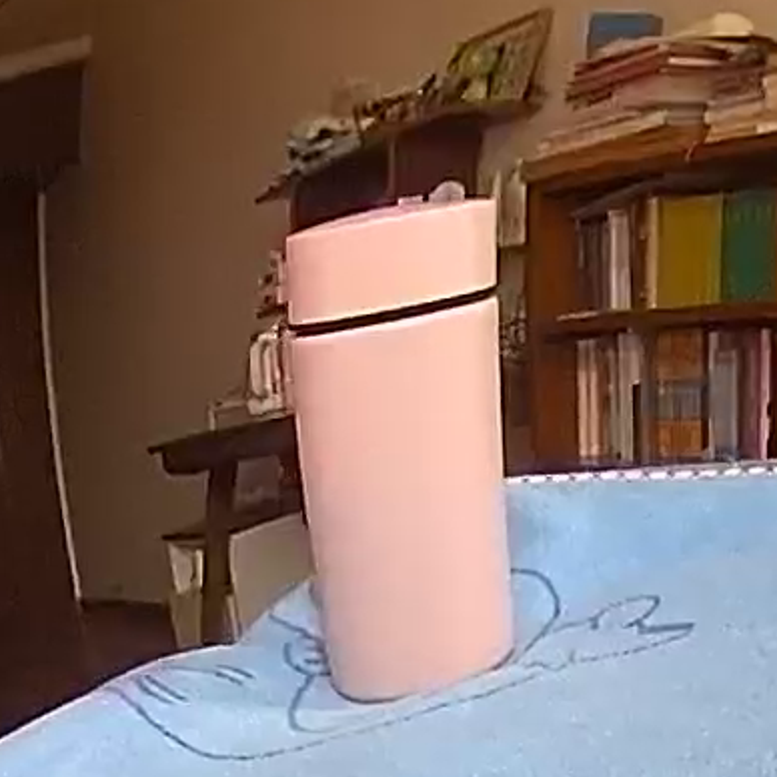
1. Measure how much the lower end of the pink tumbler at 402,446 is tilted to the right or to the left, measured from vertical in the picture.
5 deg to the right
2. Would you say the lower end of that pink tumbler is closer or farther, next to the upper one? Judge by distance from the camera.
farther
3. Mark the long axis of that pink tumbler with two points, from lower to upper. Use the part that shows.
432,688 and 388,207
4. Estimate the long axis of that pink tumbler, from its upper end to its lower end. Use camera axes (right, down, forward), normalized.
x=0.15, y=0.97, z=0.20
